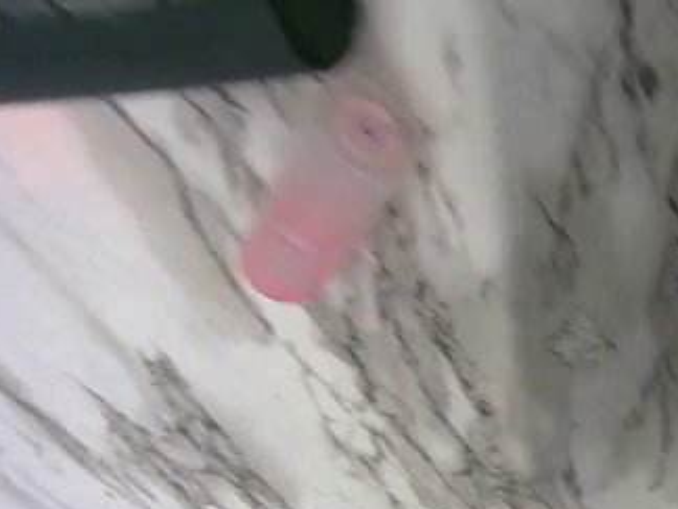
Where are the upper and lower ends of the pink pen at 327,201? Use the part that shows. 388,103 and 267,297
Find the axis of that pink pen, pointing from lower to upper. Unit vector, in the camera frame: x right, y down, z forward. [0.35, -0.48, -0.80]
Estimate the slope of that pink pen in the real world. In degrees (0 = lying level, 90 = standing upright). 5 degrees.
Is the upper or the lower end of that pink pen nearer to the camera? Upper.
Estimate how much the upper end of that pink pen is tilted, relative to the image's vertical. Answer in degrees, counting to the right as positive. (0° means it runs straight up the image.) 32
